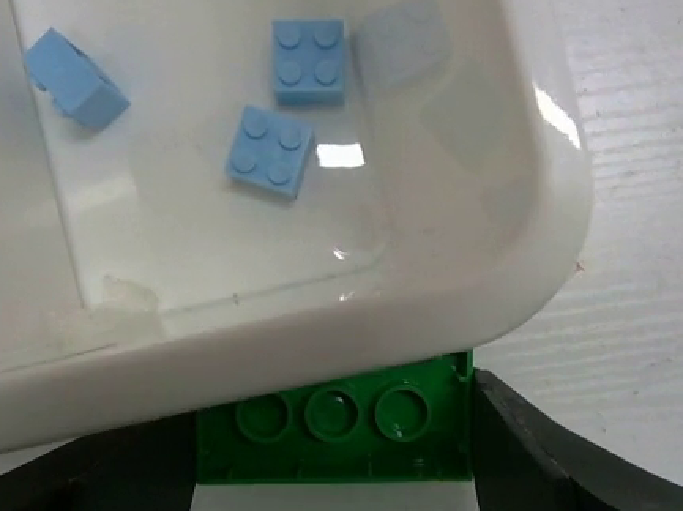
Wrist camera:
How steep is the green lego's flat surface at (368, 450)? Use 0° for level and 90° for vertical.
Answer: 1°
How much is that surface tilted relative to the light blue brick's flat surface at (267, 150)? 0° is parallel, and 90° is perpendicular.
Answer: 2°
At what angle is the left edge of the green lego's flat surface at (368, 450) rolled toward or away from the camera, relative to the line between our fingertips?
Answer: Toward by 1°
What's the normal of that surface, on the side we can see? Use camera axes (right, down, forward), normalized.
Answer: [-0.02, -0.03, -1.00]
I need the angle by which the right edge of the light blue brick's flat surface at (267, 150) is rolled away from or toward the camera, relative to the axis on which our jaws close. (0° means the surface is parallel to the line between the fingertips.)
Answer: Away by 1°
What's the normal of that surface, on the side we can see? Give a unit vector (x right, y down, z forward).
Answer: [-0.01, -0.01, -1.00]
